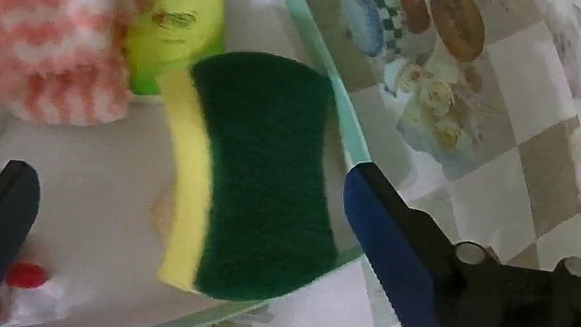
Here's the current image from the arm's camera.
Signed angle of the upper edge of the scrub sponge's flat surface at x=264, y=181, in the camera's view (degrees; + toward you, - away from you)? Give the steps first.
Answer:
Normal (right, down, forward): x=0.66, y=-0.04, z=-0.75
Result: 0
